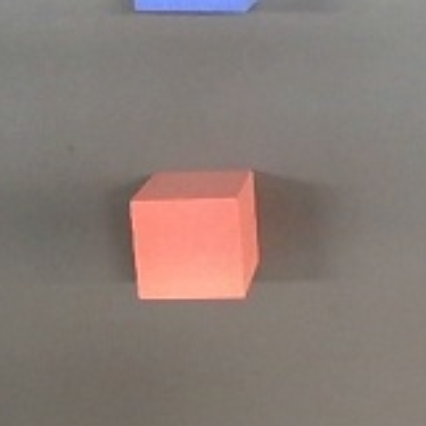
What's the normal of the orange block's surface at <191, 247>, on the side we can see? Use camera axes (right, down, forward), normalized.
(-0.18, 0.31, -0.93)
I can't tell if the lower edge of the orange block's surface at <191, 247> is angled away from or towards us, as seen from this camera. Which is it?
Away
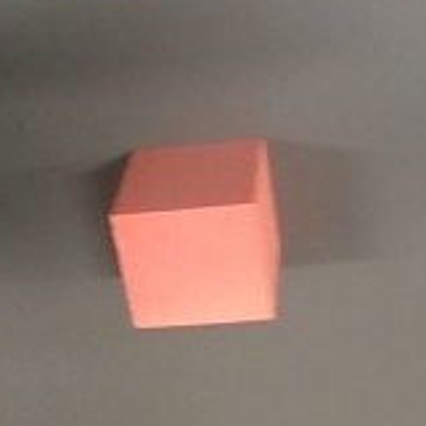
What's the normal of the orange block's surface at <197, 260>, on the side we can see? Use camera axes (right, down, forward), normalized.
(-0.12, 0.52, -0.85)
